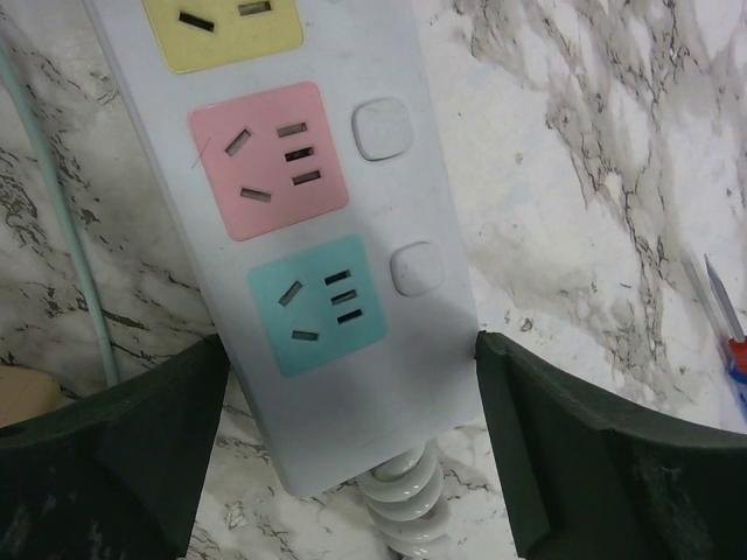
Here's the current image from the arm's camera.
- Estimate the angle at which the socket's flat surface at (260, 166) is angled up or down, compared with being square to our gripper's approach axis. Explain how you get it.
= Normal (right, down, forward): [0.34, 0.19, -0.92]
Fingers: [0.00, -0.76, 0.65]
Result: 38 degrees up.
